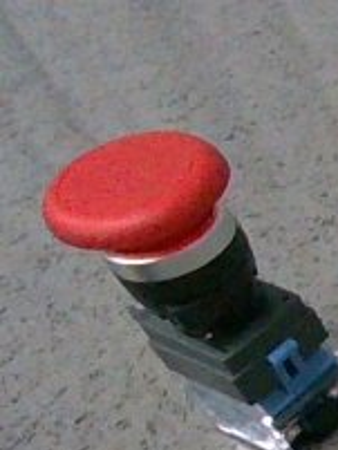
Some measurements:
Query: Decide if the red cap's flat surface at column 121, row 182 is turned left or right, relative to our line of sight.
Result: left
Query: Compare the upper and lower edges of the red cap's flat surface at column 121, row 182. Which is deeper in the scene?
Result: the upper edge
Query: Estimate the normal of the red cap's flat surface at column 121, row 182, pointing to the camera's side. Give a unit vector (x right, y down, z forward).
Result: (-0.40, -0.76, -0.52)
